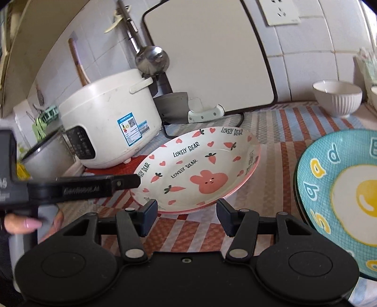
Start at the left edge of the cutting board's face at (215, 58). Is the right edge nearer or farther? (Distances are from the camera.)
nearer
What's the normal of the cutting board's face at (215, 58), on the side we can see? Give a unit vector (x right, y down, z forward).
x=-0.41, y=0.47, z=-0.78
